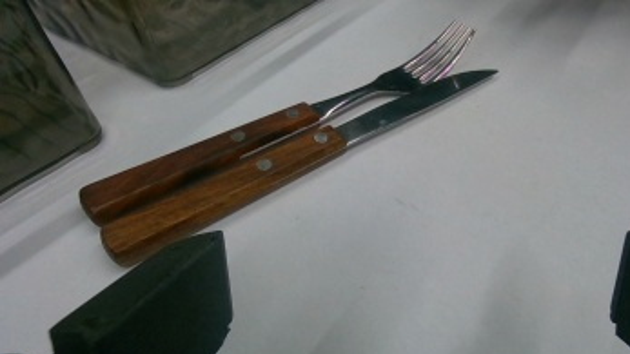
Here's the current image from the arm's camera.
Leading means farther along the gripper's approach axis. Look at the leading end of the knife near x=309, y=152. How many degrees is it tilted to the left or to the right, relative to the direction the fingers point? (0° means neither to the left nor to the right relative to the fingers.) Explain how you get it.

Ends: right x=494, y=67; left x=105, y=248
Axis, left to right (right, down, forward): x=0.82, y=-0.42, z=0.39
Fingers: x=0.17, y=-0.20, z=0.96
Result: Right by 51 deg

